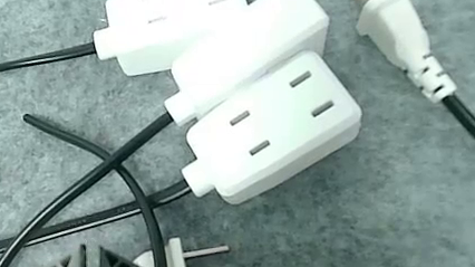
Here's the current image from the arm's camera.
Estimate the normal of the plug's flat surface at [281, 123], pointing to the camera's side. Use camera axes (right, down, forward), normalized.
x=-0.06, y=-0.26, z=-0.96
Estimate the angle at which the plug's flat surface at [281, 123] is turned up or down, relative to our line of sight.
16 degrees up
